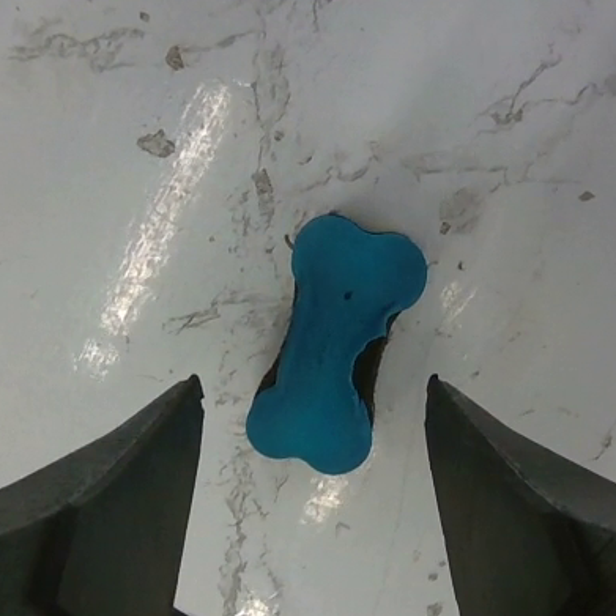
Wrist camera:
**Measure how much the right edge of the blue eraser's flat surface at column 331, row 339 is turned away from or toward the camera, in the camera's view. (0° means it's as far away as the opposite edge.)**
toward by 2 deg

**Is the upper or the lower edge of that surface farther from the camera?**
lower

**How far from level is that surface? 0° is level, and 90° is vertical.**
1 deg

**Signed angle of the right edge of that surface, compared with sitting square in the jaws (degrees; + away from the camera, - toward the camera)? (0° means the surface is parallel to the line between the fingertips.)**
-3

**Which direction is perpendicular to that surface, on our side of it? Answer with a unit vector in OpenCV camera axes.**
x=-0.07, y=0.19, z=-0.98

